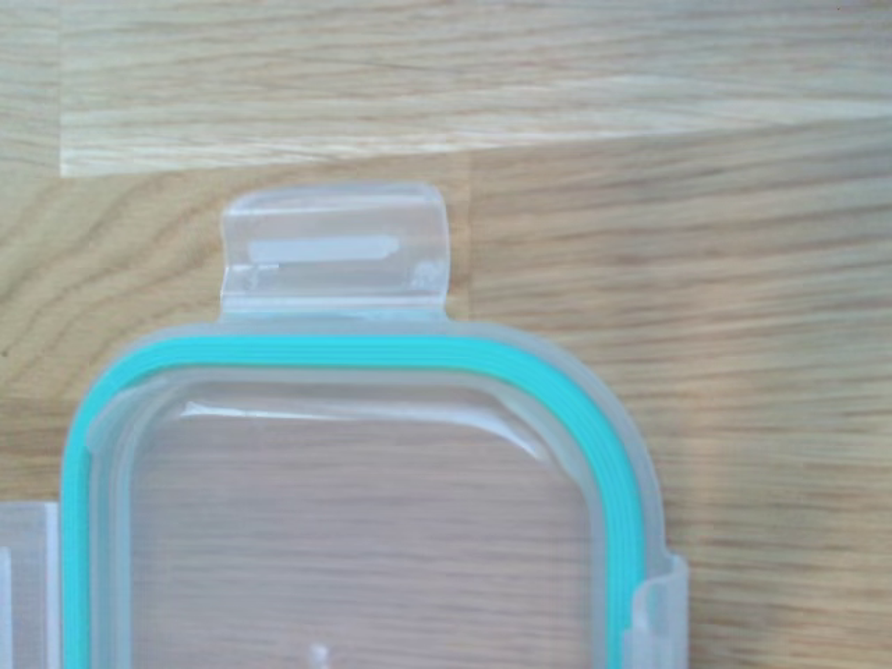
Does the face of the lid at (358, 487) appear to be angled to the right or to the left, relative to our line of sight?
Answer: to the left
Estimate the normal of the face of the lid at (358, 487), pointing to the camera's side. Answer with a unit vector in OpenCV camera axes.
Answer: (-0.34, 0.02, -0.94)
